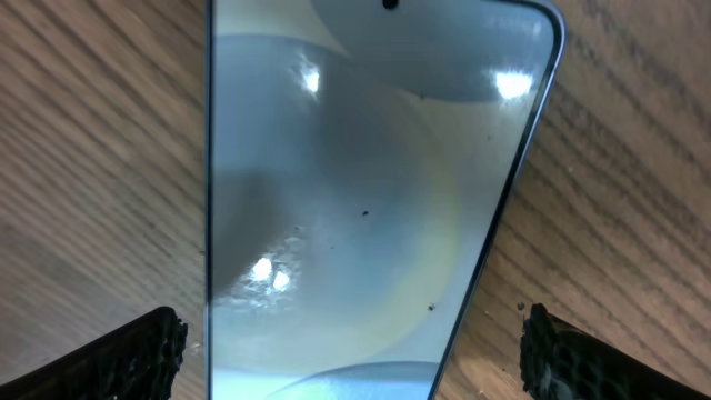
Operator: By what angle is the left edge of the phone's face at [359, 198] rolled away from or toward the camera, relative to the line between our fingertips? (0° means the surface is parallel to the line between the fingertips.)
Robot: away by 1°
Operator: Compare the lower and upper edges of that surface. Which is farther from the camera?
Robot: lower
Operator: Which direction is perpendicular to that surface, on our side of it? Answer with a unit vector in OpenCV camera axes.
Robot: [-0.03, 0.39, -0.92]
